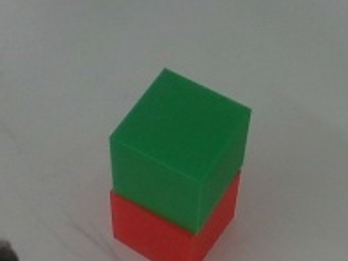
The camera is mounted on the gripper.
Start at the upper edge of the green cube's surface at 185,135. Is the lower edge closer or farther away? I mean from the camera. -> closer
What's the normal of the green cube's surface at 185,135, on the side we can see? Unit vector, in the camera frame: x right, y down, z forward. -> (0.05, -0.56, -0.83)
